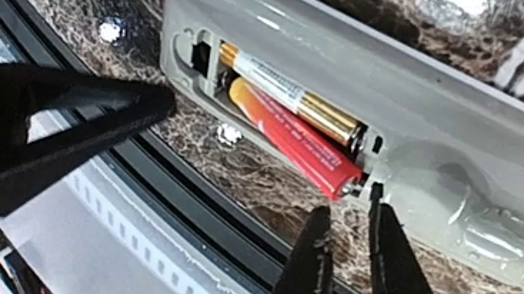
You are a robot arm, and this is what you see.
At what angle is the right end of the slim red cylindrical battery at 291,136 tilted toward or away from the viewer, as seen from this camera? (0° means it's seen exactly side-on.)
Toward by 25 deg.
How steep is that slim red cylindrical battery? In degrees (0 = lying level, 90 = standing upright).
12 deg.
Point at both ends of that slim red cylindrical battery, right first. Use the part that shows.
353,187 and 232,83
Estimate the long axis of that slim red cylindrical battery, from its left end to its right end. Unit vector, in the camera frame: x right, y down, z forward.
x=0.65, y=0.61, z=-0.44
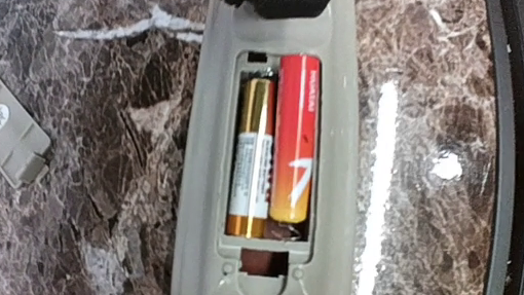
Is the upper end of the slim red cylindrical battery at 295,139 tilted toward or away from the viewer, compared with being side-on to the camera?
Away.
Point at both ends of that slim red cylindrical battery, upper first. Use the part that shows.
300,55 and 288,222
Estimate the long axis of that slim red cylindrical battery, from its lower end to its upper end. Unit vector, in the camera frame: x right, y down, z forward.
x=0.08, y=-0.99, z=0.10
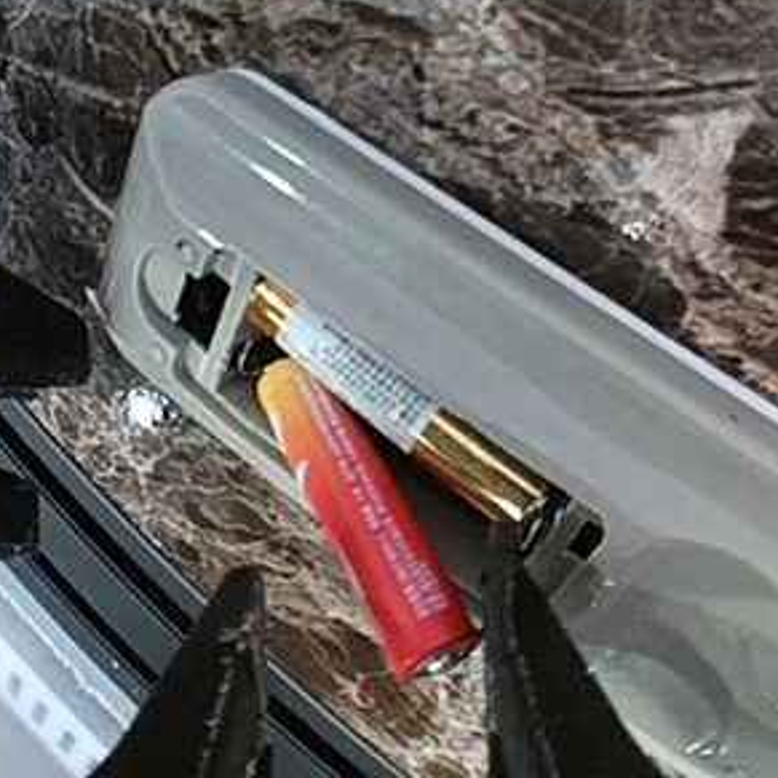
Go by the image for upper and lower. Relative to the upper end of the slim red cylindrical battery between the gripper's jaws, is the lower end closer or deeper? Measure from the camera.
Closer.
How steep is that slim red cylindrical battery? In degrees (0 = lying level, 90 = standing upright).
24 deg.
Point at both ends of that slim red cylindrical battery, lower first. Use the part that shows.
453,662 and 278,362
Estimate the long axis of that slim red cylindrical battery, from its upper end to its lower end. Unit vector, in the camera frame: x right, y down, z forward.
x=0.48, y=0.77, z=-0.42
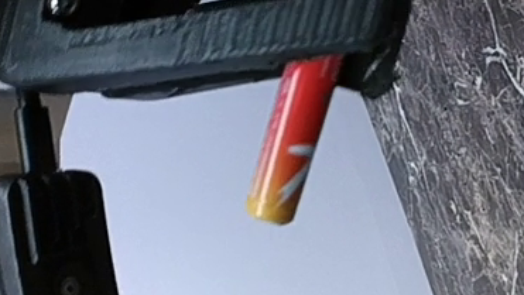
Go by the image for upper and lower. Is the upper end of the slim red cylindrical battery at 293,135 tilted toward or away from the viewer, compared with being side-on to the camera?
Toward.
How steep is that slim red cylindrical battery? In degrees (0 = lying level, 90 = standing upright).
28 deg.
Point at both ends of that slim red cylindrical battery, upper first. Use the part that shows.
320,49 and 267,221
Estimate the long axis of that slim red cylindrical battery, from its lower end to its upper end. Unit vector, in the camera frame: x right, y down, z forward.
x=0.28, y=-0.94, z=-0.19
